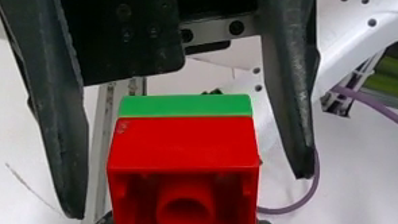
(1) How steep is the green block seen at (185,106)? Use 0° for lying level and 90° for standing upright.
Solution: 18 deg
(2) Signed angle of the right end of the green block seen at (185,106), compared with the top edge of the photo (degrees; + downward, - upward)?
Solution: -1
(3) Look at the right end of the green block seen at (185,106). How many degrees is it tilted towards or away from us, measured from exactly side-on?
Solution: Towards by 1 deg
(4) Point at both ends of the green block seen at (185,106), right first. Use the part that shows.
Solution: (251,105) and (119,107)
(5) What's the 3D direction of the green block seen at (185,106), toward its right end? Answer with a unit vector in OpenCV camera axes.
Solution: x=1.00, y=-0.01, z=0.00
